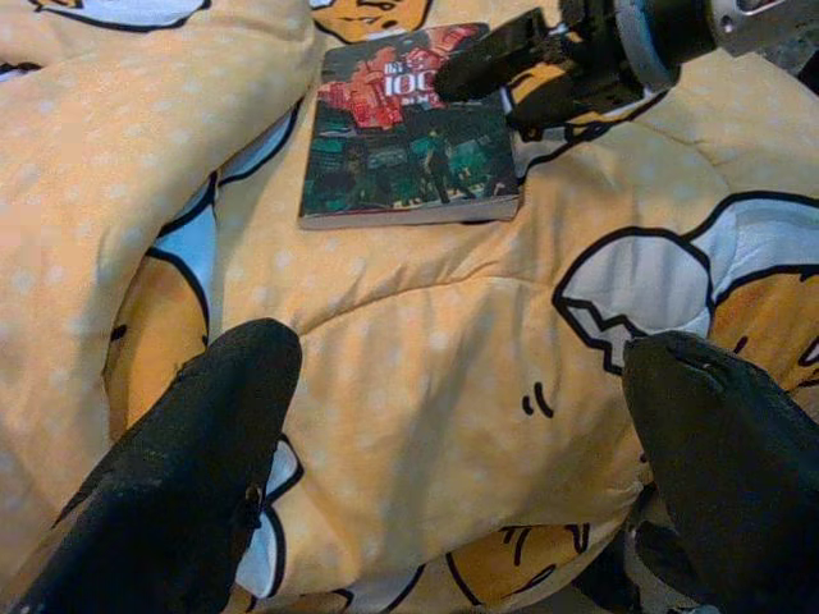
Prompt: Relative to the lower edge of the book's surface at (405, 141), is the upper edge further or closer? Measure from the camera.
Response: Further

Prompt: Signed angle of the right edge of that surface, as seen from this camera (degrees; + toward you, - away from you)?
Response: 5

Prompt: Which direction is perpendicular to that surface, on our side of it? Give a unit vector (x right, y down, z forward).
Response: (-0.05, -0.54, -0.84)

